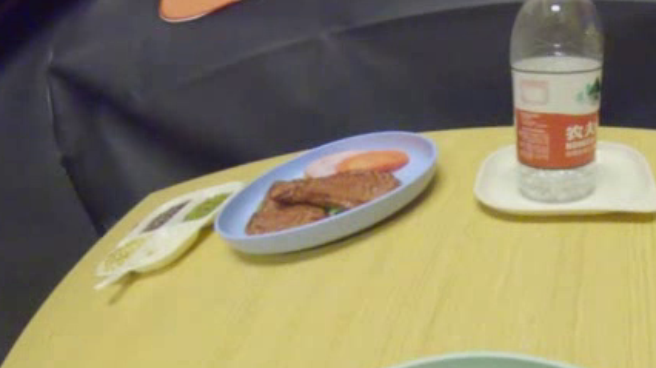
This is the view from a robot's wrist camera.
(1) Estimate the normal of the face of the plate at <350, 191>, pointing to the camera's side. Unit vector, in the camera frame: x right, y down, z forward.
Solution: (-0.28, -0.89, -0.36)
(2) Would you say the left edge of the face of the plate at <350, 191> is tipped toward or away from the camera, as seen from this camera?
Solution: away from the camera
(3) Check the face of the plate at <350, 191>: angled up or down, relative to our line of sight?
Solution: up
